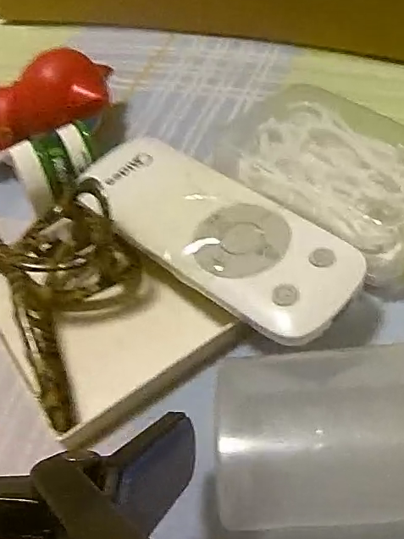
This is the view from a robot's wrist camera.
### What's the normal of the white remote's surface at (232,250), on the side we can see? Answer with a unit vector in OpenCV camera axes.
(-0.19, -0.62, -0.76)

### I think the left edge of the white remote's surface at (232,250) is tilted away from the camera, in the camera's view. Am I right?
Yes.

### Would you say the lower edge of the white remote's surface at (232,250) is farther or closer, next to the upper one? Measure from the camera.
Closer.

